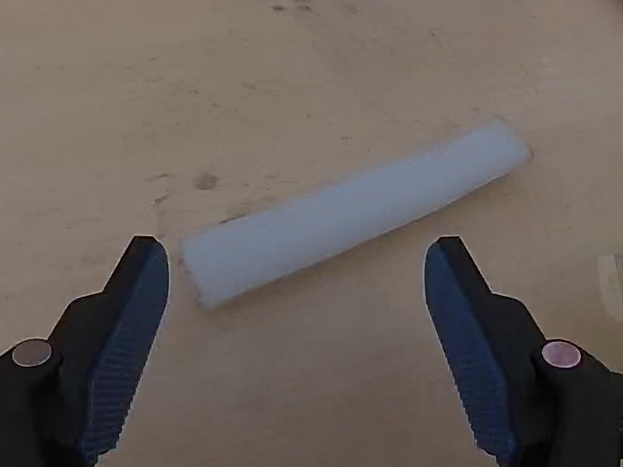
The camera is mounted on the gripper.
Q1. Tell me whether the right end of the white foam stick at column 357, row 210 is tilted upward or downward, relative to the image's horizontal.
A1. Up.

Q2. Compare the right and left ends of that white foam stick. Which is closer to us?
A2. Left.

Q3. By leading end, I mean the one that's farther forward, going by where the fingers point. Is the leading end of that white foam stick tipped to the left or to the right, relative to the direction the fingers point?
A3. Right.

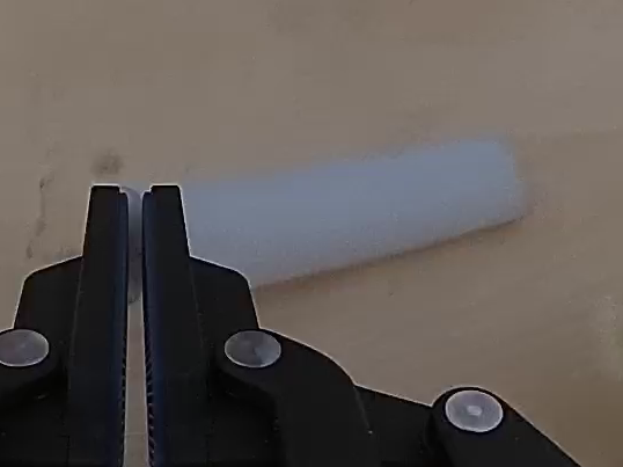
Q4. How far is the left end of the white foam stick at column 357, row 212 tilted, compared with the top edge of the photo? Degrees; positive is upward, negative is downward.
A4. -12

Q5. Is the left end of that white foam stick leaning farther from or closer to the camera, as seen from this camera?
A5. Closer.

